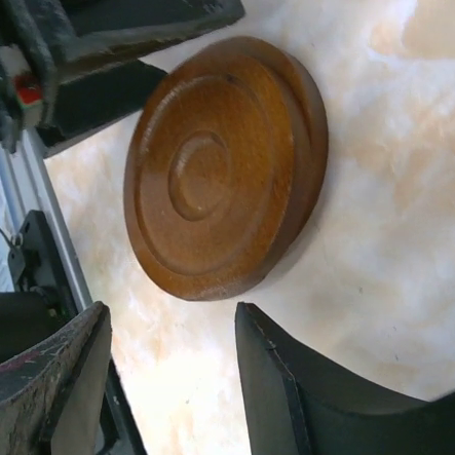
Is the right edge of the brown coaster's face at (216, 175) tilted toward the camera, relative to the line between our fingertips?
Yes
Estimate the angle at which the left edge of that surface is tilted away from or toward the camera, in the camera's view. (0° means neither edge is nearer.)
44 degrees away
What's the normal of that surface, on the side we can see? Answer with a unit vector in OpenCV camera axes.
[-0.67, -0.03, -0.74]
